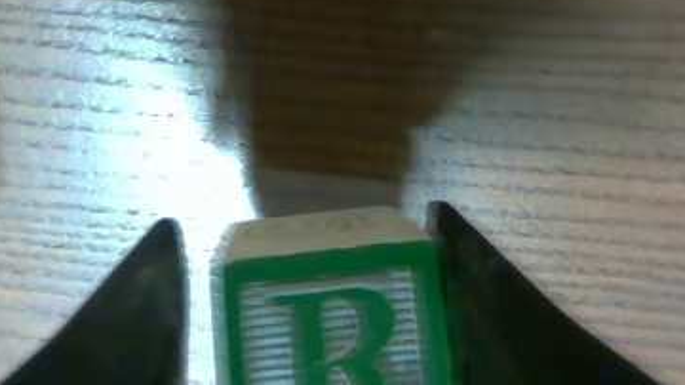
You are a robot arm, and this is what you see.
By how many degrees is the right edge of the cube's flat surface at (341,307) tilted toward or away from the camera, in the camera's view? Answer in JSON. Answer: {"direction": "away", "degrees": 6}
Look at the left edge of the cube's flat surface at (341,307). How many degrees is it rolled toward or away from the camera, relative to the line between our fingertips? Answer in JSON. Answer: {"direction": "toward", "degrees": 2}
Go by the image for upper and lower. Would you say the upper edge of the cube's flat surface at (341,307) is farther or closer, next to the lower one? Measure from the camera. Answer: closer
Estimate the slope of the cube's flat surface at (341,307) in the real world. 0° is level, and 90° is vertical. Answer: 23°
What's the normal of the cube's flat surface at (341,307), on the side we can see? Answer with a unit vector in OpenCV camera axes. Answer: (0.11, 0.21, -0.97)
